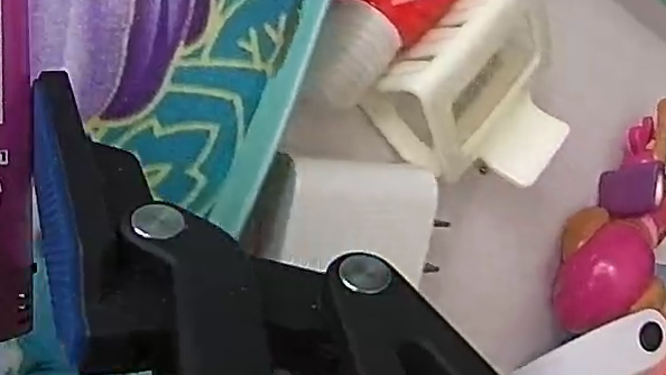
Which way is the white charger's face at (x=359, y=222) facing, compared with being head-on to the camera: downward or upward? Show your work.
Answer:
Normal (right, down, forward): [0.51, 0.14, -0.85]
Result: down
